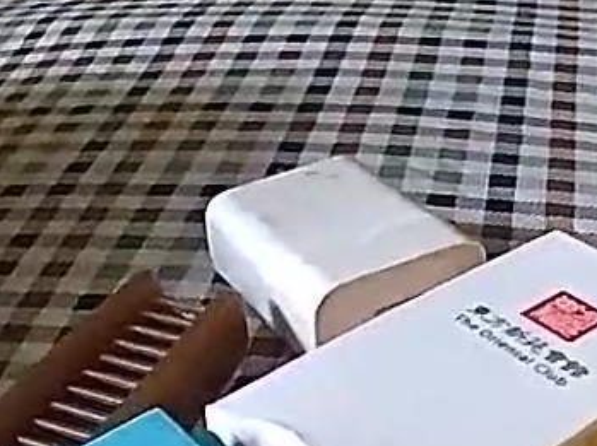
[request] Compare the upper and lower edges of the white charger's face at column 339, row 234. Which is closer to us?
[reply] lower
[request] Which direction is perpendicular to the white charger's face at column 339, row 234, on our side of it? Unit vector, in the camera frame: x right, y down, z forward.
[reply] [-0.10, -0.87, -0.49]
